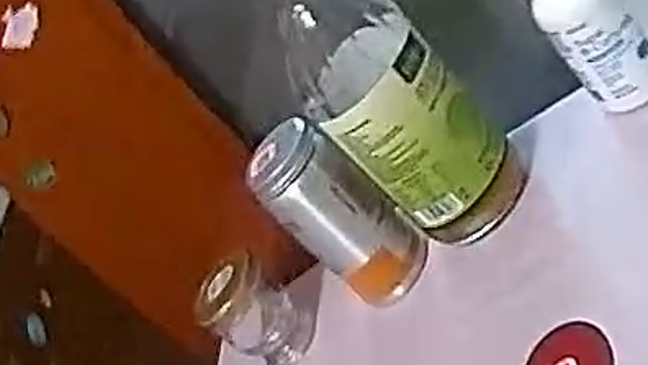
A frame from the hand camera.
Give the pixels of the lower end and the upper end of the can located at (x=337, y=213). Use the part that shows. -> (x=410, y=287) and (x=266, y=136)
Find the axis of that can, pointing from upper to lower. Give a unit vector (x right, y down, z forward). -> (0.67, 0.65, 0.36)
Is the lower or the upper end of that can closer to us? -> upper
